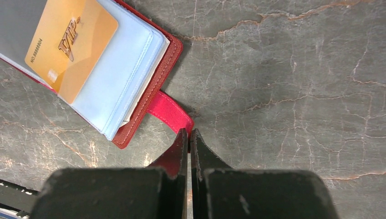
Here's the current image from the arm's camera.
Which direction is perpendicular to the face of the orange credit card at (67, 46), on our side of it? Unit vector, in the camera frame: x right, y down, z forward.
(-0.24, 0.32, -0.92)
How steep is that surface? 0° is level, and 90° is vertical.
3°.
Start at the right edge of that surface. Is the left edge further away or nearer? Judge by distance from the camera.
Further away.
